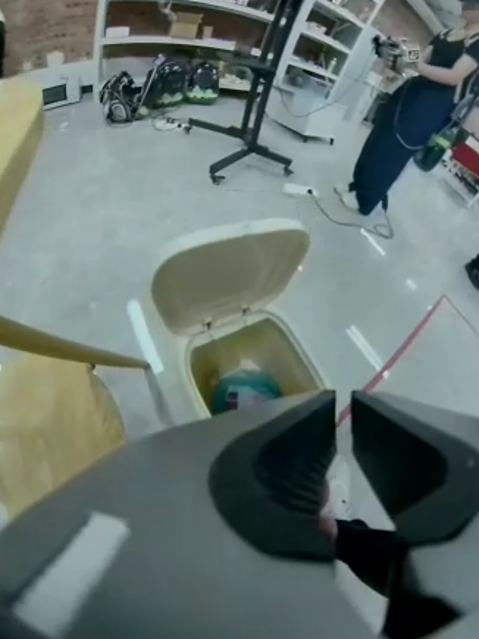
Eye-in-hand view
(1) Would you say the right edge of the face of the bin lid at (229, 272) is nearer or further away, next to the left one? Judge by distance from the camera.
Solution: Further away.
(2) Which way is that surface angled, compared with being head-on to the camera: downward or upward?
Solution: Downward.
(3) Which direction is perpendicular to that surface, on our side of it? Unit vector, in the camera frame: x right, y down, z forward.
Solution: [0.40, 0.88, -0.25]
